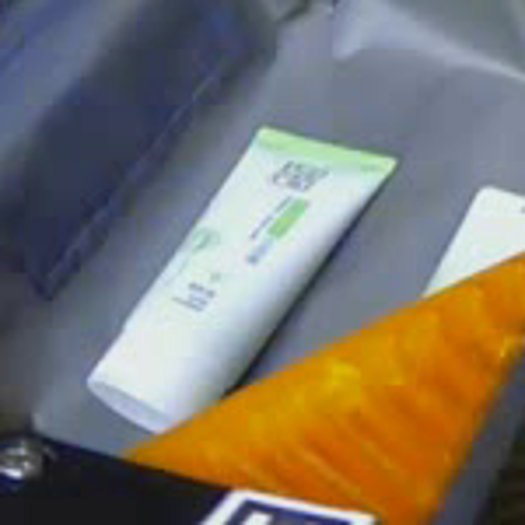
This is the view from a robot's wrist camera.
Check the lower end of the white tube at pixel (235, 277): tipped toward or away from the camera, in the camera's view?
Toward.
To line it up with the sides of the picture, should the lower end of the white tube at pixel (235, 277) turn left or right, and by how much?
Turn it right by 35°.
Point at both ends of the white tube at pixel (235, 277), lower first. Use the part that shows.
(134, 424) and (343, 128)
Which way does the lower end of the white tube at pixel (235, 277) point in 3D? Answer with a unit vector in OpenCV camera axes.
x=-0.50, y=0.77, z=-0.40
